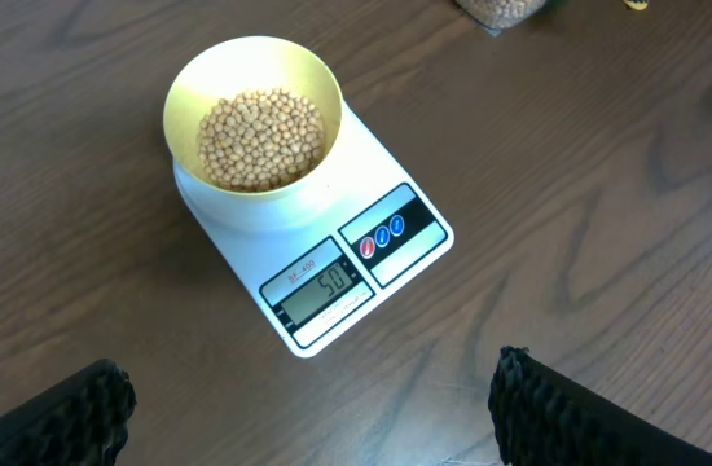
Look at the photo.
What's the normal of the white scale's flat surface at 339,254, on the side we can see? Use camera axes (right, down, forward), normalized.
x=0.17, y=-0.21, z=-0.96

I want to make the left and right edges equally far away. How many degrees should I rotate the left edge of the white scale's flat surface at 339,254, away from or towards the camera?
Turn it away from the camera by 8 degrees.

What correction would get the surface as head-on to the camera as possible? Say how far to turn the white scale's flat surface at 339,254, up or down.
Turn it down by 9 degrees.

